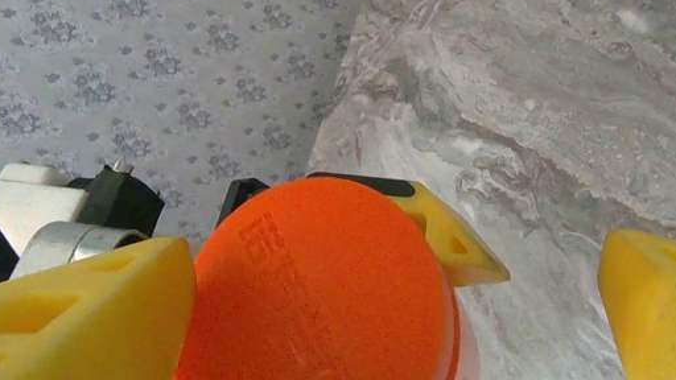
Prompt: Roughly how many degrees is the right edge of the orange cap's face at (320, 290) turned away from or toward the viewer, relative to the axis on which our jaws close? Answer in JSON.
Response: {"direction": "toward", "degrees": 7}

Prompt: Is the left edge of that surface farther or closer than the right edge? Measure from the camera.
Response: Farther

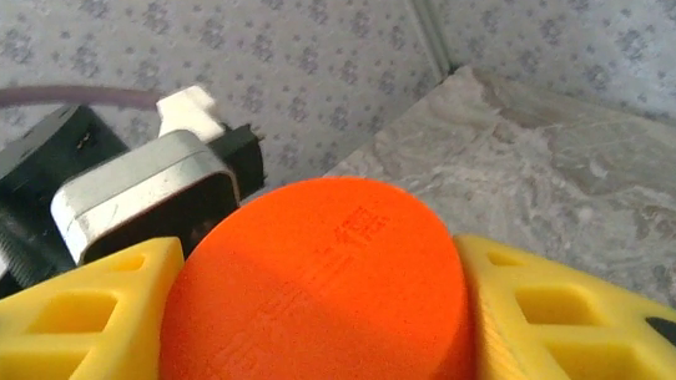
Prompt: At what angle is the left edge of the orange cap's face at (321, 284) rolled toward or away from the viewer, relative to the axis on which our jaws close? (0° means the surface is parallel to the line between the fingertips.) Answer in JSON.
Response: {"direction": "away", "degrees": 5}

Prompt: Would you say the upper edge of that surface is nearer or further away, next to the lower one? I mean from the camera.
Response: Further away

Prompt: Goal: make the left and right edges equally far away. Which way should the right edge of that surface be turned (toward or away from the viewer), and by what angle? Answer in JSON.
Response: {"turn": "away", "degrees": 6}

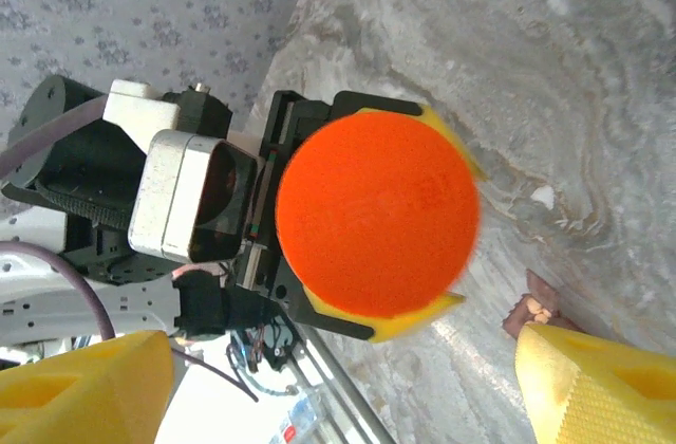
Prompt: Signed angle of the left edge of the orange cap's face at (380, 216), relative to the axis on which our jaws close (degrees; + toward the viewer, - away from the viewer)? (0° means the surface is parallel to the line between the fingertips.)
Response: -12

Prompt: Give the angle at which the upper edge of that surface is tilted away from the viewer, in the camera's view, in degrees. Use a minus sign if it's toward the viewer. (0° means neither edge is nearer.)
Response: 0

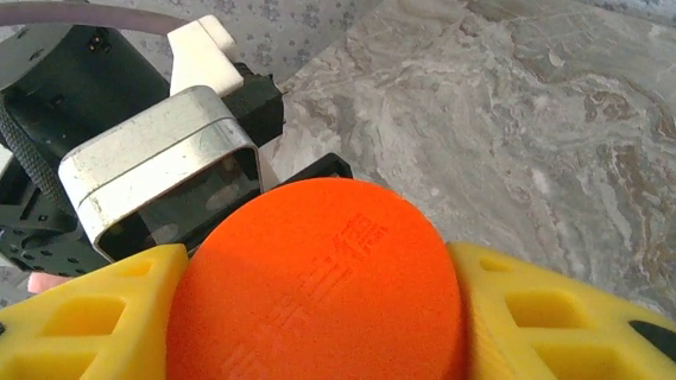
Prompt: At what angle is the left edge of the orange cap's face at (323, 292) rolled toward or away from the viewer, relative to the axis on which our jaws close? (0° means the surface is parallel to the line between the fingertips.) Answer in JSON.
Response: {"direction": "away", "degrees": 5}

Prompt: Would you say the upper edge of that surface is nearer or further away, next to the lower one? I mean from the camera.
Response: Further away

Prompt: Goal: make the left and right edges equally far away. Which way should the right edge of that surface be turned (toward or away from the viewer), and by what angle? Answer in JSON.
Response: {"turn": "away", "degrees": 5}

